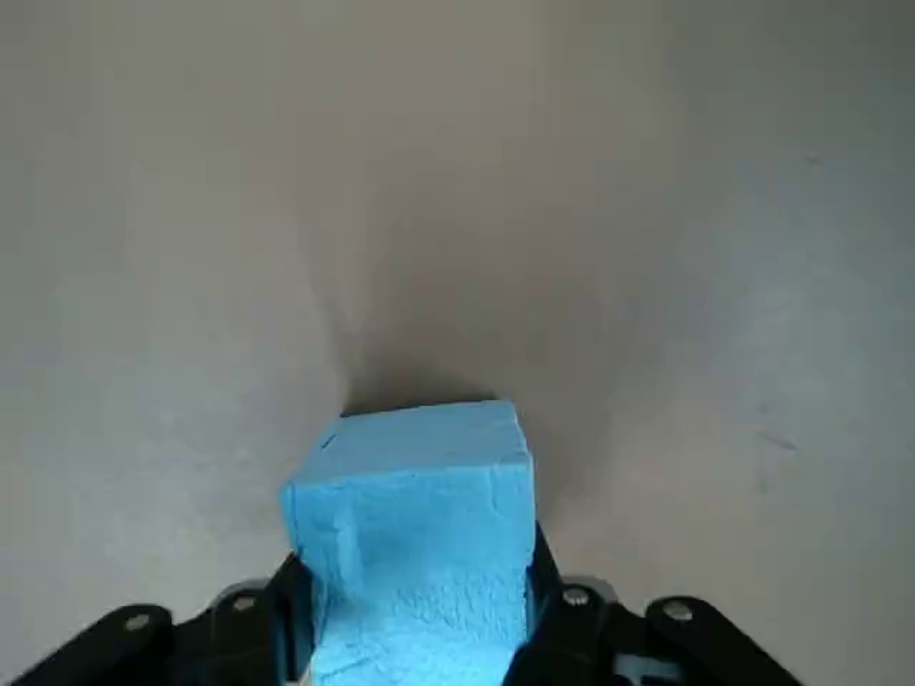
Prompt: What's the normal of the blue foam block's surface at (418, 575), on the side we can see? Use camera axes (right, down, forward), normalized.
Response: [0.00, 0.11, -0.99]

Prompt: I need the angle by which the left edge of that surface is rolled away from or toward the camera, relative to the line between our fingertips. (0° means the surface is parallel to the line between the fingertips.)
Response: 0 degrees

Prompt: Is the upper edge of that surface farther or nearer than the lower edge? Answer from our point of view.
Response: nearer

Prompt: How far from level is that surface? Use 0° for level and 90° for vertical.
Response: 4 degrees

